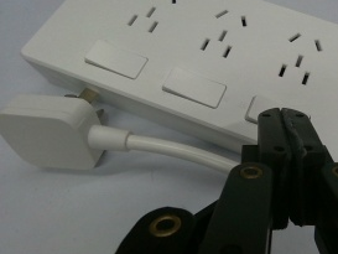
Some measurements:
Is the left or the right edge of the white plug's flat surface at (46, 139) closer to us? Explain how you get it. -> Normal (right, down, forward): x=-0.27, y=0.68, z=-0.68
Result: right
